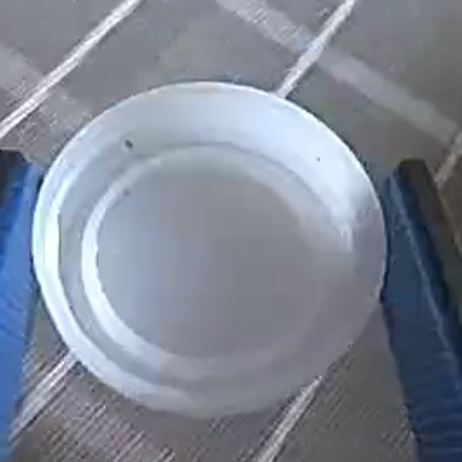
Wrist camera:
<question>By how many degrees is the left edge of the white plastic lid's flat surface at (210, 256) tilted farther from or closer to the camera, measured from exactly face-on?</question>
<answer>closer to the camera by 2 deg</answer>
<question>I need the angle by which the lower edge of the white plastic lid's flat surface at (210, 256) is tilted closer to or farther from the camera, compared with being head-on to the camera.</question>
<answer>closer to the camera by 14 deg</answer>
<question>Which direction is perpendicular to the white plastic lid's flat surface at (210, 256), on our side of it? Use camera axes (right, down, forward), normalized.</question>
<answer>x=0.06, y=-0.27, z=-0.96</answer>
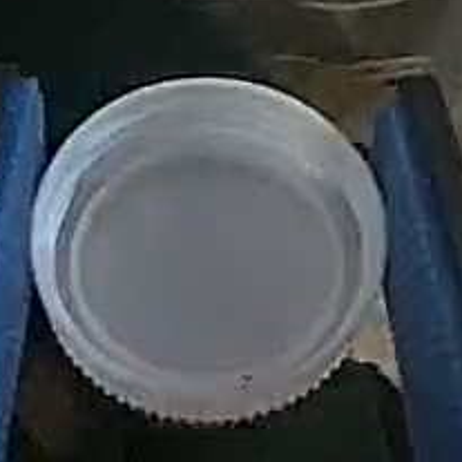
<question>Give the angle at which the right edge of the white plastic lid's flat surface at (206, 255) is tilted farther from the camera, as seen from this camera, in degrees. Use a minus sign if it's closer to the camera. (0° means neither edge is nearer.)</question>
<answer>5</answer>
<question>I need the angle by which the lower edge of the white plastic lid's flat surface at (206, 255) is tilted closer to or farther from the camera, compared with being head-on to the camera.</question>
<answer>closer to the camera by 22 deg</answer>
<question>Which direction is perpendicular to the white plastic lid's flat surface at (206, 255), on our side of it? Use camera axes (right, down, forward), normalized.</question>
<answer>x=0.10, y=-0.39, z=-0.92</answer>
